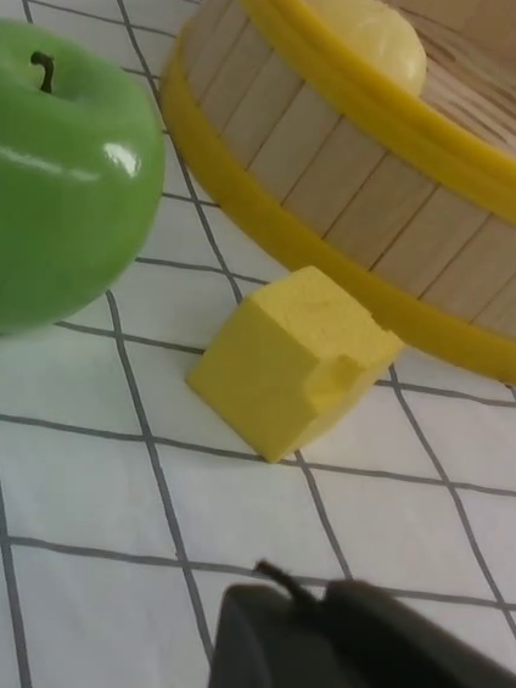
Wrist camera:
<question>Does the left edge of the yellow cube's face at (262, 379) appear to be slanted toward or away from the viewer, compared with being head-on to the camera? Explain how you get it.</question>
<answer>Normal (right, down, forward): (-0.51, 0.25, -0.82)
Result: away from the viewer</answer>
